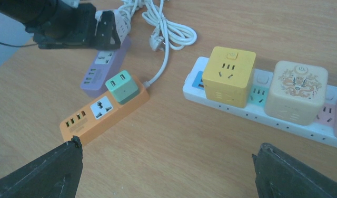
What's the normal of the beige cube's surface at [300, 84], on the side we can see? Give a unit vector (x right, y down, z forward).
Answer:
[-0.24, -0.49, -0.84]
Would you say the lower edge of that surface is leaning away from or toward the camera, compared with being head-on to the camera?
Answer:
toward
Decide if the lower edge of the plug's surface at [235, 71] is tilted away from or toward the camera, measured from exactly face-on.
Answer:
toward
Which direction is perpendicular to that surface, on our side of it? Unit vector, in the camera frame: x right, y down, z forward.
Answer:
[-0.26, -0.46, -0.85]
